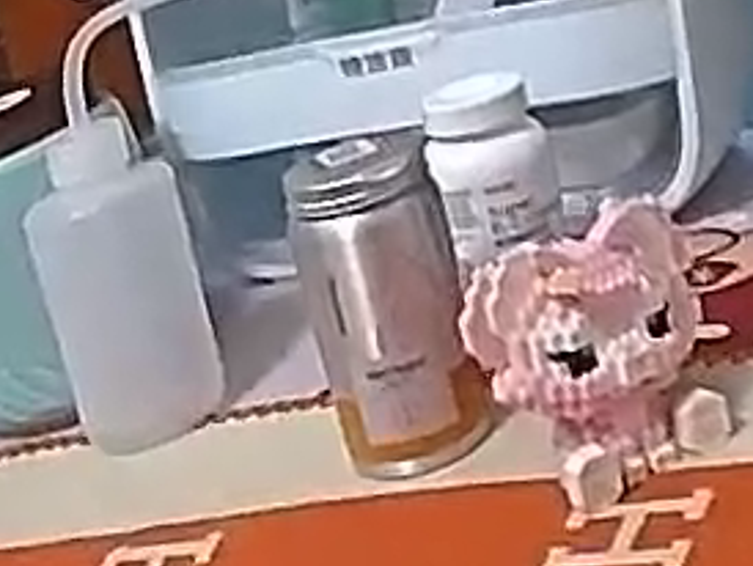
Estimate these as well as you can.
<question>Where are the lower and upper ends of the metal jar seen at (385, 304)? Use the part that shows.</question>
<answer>(425, 470) and (350, 138)</answer>
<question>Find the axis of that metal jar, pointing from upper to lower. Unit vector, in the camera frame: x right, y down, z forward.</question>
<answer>[0.24, 0.93, 0.29]</answer>
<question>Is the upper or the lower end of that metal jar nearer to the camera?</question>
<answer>the upper end</answer>
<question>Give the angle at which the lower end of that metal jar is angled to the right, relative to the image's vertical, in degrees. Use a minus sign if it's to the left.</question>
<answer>13</answer>
